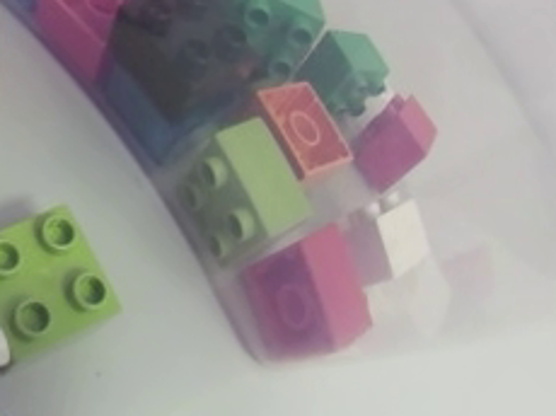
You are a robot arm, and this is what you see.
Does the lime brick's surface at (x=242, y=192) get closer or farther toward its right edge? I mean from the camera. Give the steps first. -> Normal (right, down, forward): (-0.63, 0.42, -0.66)
Result: closer
